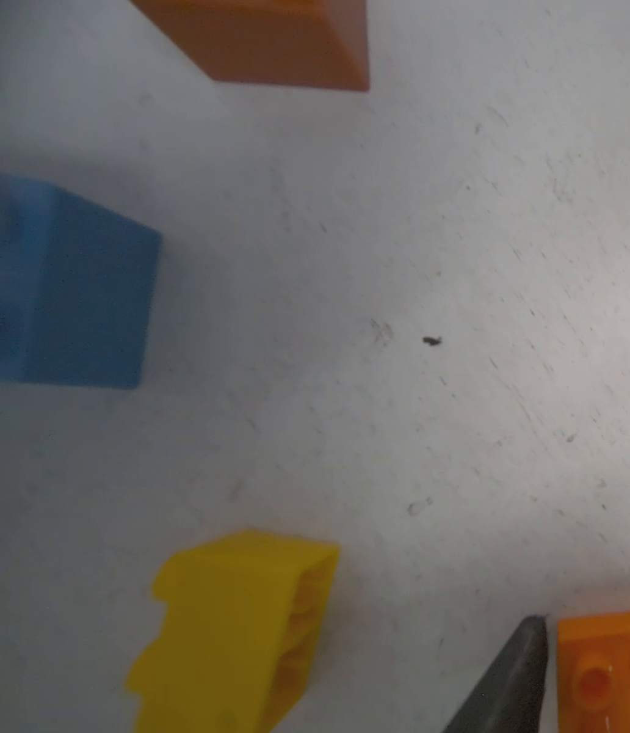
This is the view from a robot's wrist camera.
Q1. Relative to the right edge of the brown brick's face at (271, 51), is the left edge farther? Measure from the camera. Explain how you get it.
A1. Normal (right, down, forward): [-0.07, 0.96, -0.27]
Result: yes

